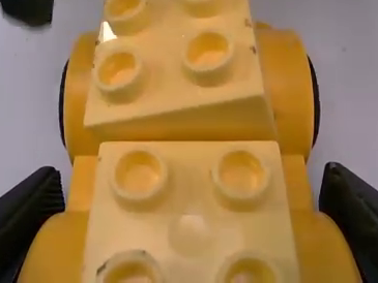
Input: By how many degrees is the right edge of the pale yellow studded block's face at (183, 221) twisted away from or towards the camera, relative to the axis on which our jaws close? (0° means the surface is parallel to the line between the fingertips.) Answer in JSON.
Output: {"direction": "towards", "degrees": 2}
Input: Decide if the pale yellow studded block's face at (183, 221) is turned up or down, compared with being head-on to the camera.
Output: Up.
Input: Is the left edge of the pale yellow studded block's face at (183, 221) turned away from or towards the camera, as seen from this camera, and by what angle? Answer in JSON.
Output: {"direction": "away", "degrees": 3}
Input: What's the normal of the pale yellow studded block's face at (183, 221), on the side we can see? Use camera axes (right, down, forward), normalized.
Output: (-0.04, -0.47, -0.88)
